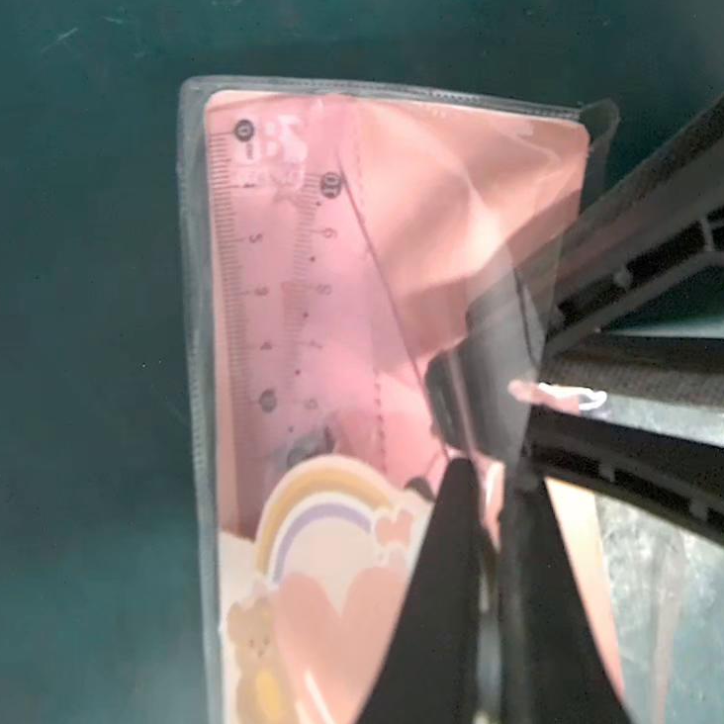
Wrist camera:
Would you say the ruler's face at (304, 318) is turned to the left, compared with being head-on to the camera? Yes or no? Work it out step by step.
Normal (right, down, forward): x=-0.46, y=0.15, z=-0.87
Result: Yes
